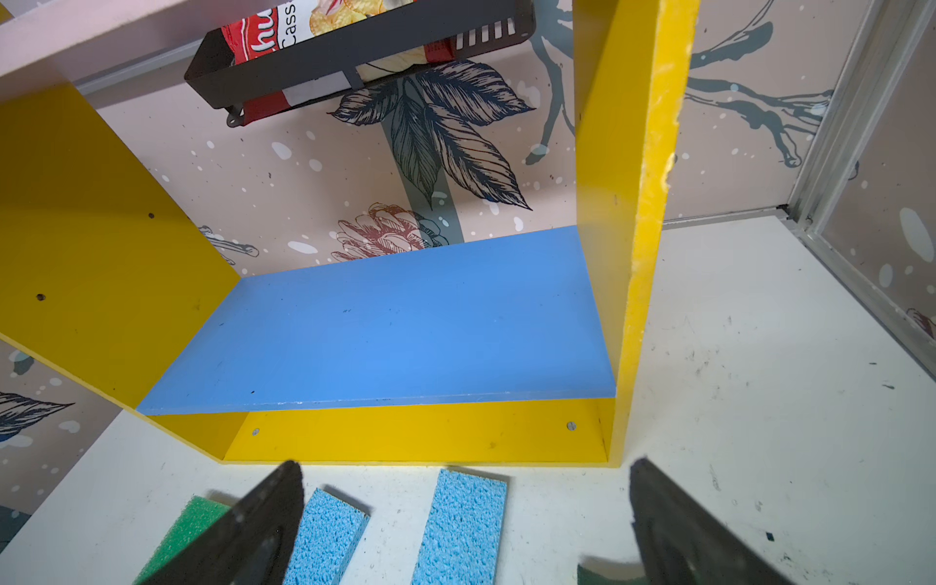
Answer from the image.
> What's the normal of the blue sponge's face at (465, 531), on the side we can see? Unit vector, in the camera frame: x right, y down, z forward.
x=-0.24, y=-0.69, z=-0.68
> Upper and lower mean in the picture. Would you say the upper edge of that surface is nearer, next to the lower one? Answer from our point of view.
Nope.
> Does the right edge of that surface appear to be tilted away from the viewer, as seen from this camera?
Nope.
